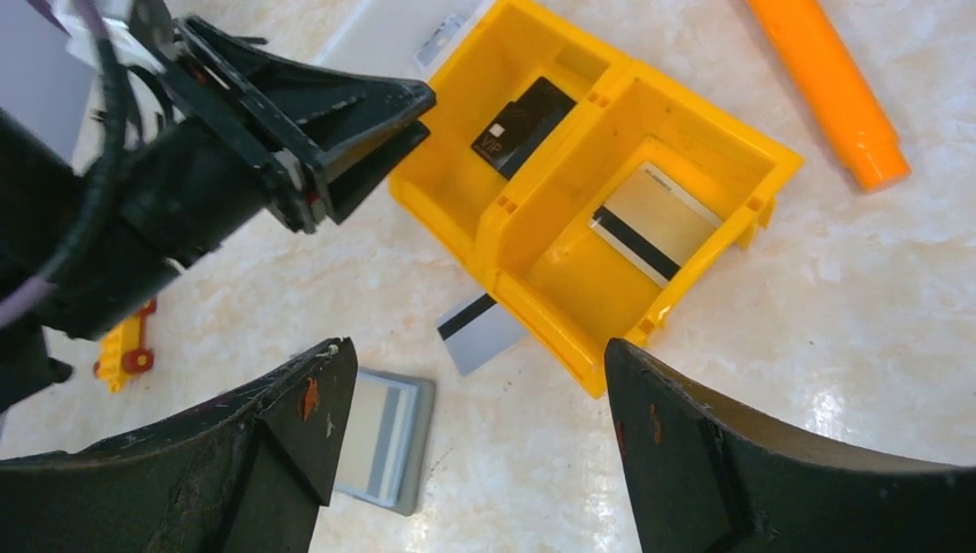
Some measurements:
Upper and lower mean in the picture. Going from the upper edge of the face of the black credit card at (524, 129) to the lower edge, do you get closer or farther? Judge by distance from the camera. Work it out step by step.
Normal (right, down, forward): [-0.35, -0.21, -0.91]
Result: closer
